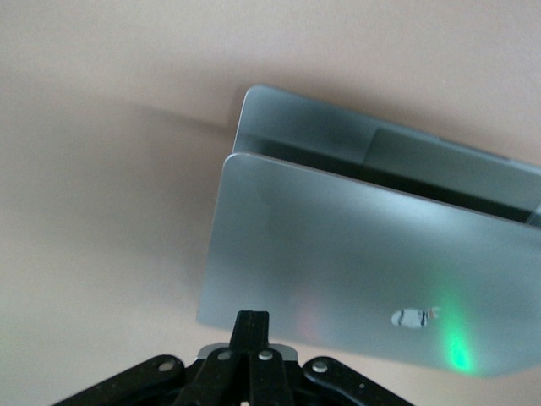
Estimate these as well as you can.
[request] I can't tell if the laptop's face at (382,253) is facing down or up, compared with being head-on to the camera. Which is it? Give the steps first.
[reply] Normal (right, down, forward): x=-0.05, y=0.58, z=-0.81
Result: Down.
